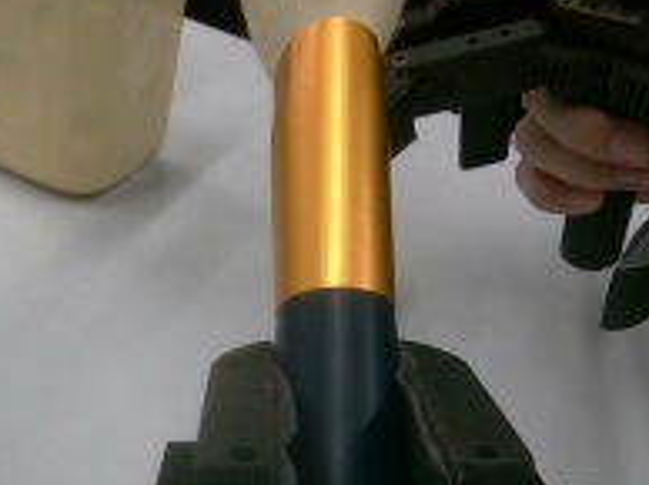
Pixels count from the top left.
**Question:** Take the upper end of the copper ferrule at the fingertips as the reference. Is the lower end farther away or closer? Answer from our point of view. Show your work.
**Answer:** Ends: lower (338,301); upper (332,18)
Axis, upper to lower (right, down, forward): [0.02, 0.87, -0.49]
Result: closer

